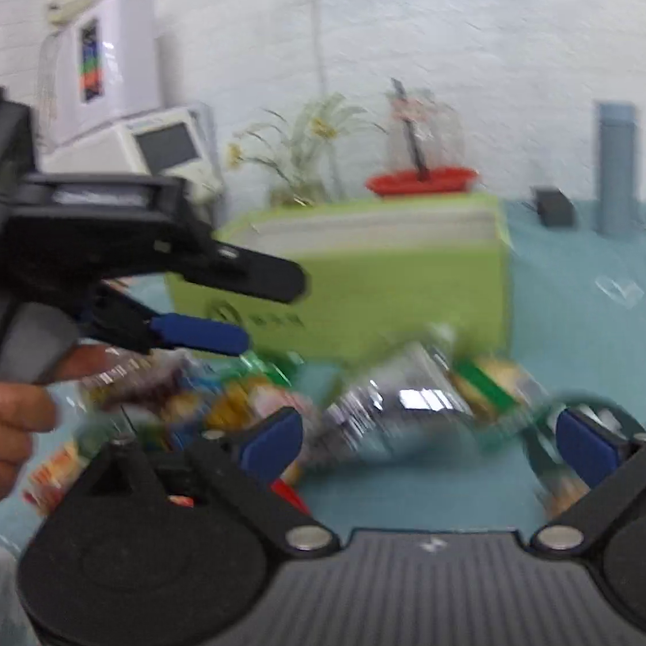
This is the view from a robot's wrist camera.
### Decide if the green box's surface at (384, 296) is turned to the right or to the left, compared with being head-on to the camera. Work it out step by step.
Normal (right, down, forward): x=-0.32, y=0.50, z=-0.80
Result: Left

